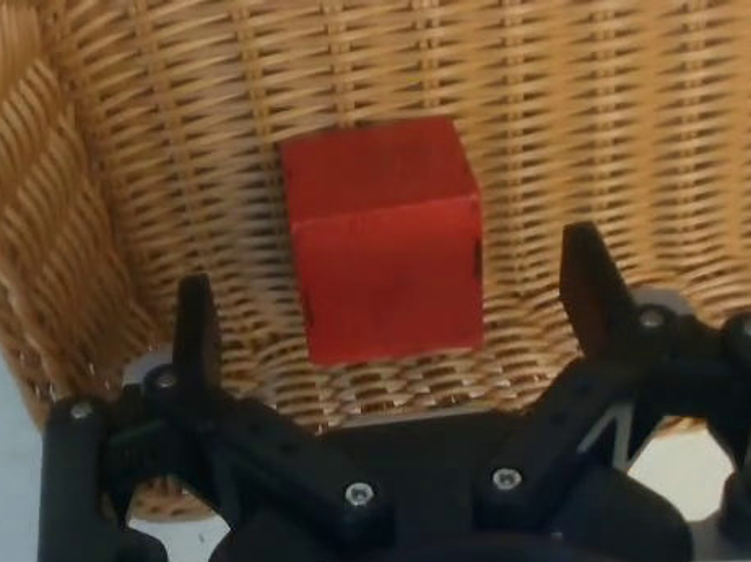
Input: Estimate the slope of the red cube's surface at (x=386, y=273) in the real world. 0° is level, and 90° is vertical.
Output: 2°
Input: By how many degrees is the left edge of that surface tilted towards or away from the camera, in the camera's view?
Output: Towards by 7°
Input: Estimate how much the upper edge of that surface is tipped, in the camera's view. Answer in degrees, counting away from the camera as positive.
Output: -29
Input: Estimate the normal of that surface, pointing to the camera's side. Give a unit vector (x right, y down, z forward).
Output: [0.09, 0.48, -0.87]
